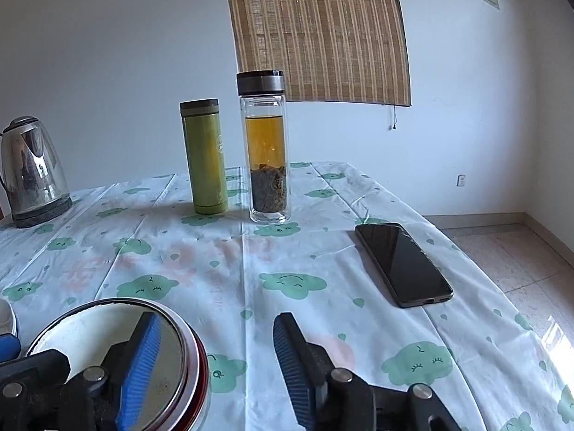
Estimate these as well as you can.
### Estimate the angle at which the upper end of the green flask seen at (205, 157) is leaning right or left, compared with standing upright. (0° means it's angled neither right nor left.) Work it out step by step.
Ends: upper (196, 100); lower (214, 214)
Axis, lower to upper (right, down, forward): (-0.04, -0.92, -0.38)
Up: (0.00, -0.91, -0.41)
Result: left by 1 deg

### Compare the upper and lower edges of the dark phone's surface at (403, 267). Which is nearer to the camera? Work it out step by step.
Normal (right, down, forward): (-0.01, -0.90, -0.43)
Result: lower

